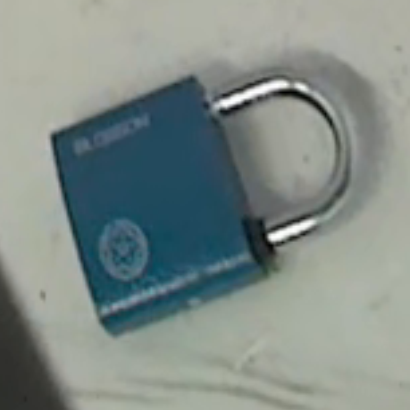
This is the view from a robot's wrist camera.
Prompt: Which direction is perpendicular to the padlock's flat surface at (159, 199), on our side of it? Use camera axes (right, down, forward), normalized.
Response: [-0.28, -0.31, -0.91]

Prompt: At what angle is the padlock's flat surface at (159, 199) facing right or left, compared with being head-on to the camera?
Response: Left by 18°

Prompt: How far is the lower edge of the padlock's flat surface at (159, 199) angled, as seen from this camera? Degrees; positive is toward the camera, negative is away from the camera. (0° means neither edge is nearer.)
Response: 19

